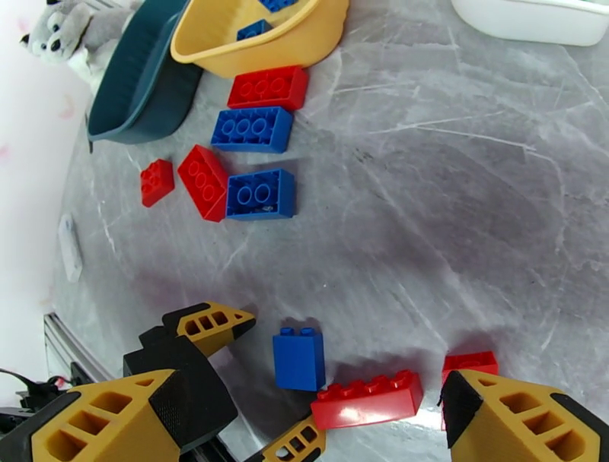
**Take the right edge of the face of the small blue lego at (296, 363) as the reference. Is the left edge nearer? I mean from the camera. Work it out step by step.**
Normal (right, down, forward): [-0.46, -0.12, -0.88]
Result: no

